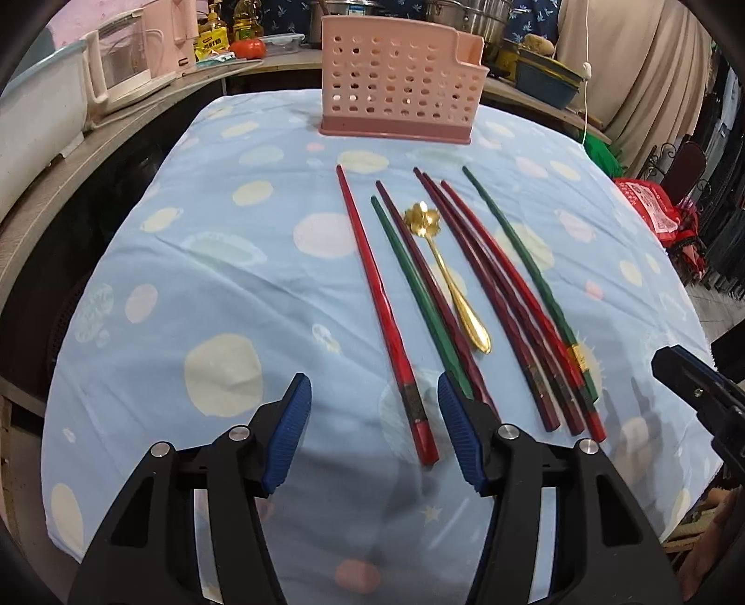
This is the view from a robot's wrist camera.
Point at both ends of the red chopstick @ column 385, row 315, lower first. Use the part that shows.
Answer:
column 431, row 466 and column 337, row 165
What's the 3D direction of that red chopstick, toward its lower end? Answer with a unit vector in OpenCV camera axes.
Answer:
[0.24, 0.81, -0.53]
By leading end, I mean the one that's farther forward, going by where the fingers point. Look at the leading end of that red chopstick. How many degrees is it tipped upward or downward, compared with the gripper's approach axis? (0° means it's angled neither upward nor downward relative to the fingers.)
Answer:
41° upward
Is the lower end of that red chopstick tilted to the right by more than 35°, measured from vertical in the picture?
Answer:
no
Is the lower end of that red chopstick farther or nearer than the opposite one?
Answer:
nearer
